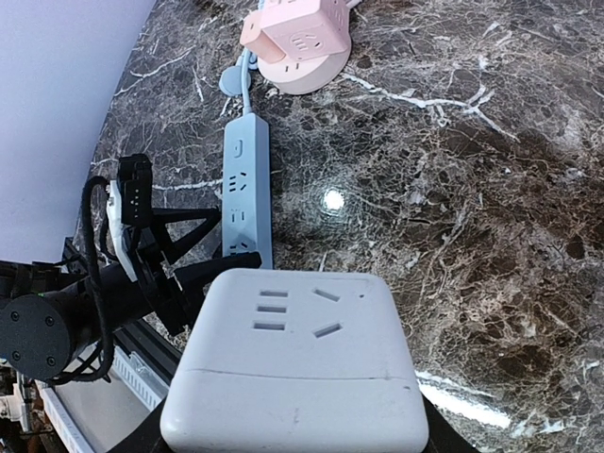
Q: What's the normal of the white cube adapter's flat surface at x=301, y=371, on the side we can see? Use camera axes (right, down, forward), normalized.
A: (0.01, -0.87, -0.49)
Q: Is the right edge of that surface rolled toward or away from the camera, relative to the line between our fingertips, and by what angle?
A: away by 1°
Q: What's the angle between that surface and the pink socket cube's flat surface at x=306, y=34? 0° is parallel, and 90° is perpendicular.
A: 37°
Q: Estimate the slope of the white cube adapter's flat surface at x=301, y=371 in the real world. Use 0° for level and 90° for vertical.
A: 58°
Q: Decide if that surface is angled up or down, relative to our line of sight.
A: up
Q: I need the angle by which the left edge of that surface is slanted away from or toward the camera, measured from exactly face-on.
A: toward by 1°
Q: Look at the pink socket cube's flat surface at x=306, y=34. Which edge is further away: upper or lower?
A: lower
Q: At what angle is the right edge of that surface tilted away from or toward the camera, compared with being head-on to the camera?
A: toward by 8°
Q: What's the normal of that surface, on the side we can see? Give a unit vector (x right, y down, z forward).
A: (-0.10, 0.99, -0.13)
